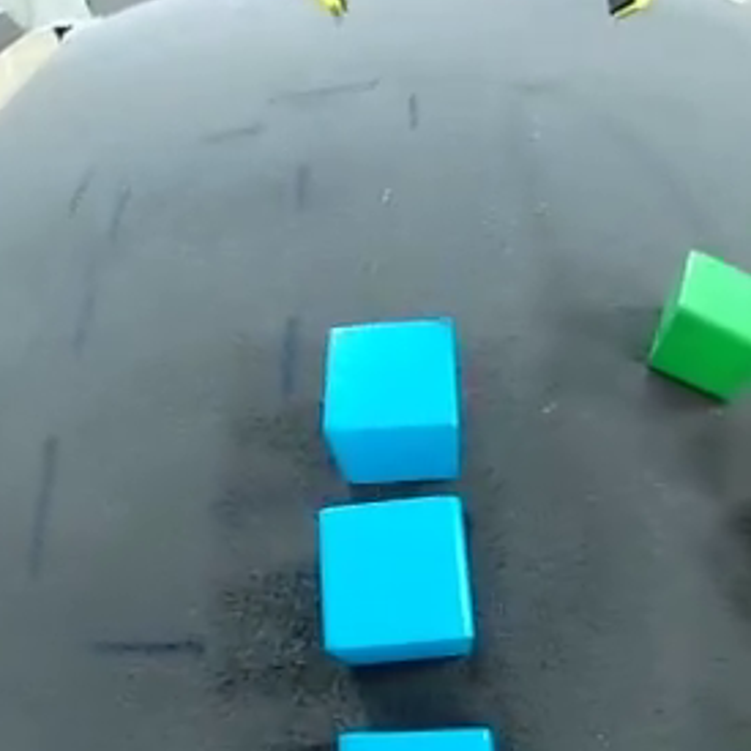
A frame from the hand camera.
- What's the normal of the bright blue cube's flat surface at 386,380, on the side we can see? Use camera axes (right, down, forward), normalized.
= [-0.10, -0.56, -0.83]
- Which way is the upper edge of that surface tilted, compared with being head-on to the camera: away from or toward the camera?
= Away
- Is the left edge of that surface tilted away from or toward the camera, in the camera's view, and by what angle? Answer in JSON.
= {"direction": "away", "degrees": 6}
